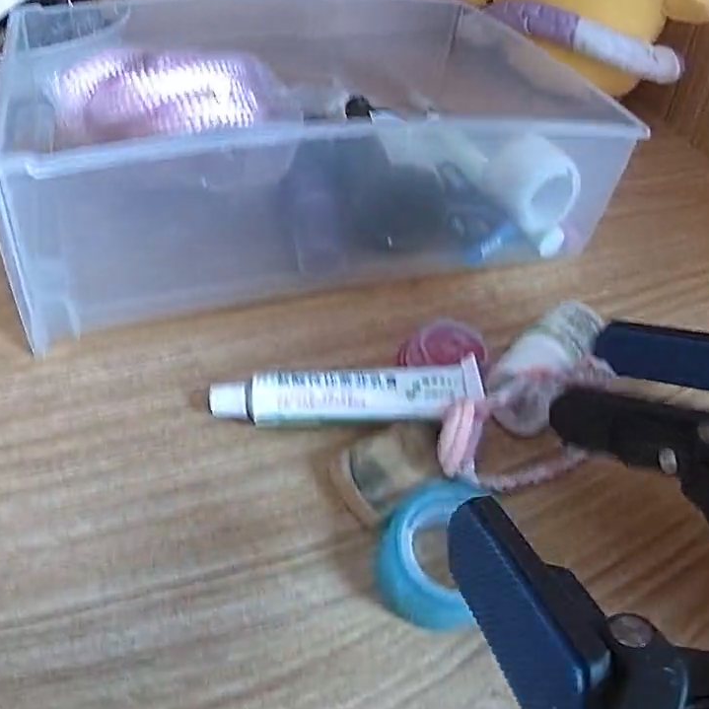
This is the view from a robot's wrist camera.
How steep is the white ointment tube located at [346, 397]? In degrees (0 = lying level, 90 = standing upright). 9°
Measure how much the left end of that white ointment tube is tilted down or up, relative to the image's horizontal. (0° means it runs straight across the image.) 2° down
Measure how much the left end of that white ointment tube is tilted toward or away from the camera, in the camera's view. 3° toward
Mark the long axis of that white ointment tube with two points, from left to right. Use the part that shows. [209, 402] and [483, 390]
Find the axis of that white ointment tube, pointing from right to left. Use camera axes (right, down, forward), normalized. [-1.00, 0.04, -0.06]
